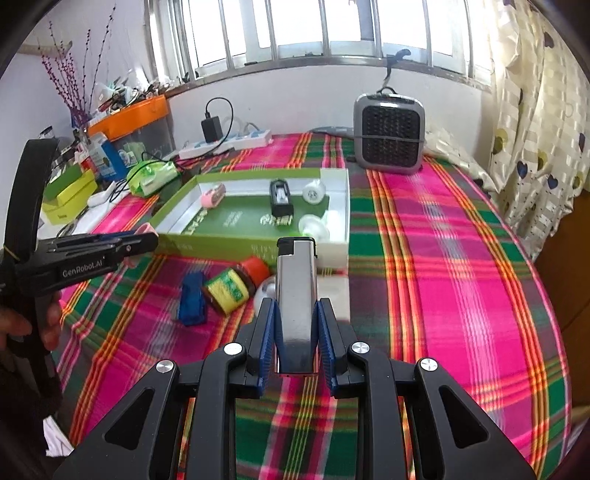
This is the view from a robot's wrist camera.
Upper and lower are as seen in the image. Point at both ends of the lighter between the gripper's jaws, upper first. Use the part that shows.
<295, 236> and <297, 375>
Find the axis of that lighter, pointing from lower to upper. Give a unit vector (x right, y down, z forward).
x=-0.01, y=-0.88, z=0.47
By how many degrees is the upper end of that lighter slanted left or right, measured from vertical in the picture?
0 degrees
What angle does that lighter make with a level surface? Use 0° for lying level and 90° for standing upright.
20 degrees
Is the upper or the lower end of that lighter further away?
Upper
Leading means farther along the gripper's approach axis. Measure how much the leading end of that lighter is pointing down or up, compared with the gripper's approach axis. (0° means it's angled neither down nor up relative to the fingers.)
Up by 49 degrees
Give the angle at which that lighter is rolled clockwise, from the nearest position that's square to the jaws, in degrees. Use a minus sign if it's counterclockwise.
0
